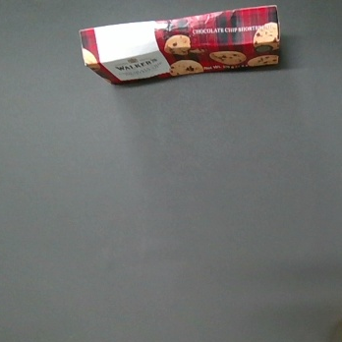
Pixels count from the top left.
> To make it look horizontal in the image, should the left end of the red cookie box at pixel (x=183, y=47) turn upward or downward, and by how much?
turn it 7 deg up
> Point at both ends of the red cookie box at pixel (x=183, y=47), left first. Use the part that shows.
(x=84, y=60) and (x=280, y=35)
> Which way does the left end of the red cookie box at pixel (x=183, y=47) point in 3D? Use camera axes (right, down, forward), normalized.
x=-0.97, y=0.13, z=0.20
